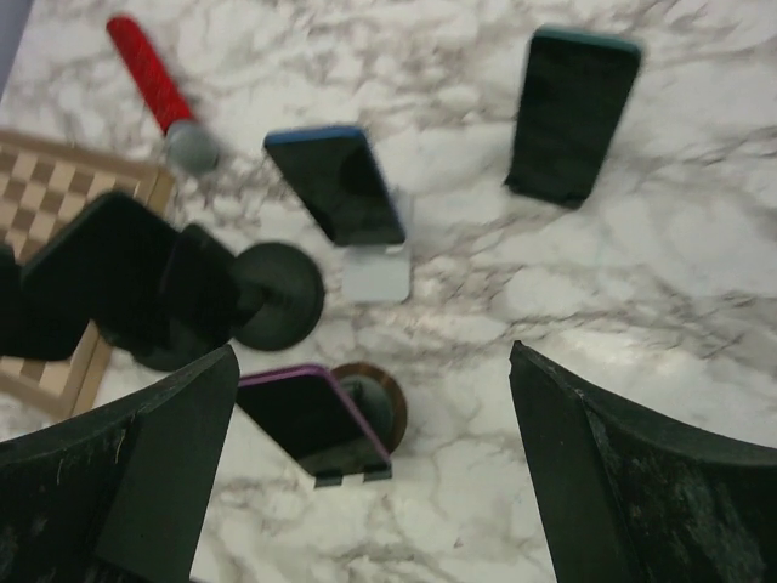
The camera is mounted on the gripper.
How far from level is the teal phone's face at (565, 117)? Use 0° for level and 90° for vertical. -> 74°
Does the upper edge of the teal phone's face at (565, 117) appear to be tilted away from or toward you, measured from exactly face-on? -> toward
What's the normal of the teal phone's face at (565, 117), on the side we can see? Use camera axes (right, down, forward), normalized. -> (-0.42, 0.84, -0.34)
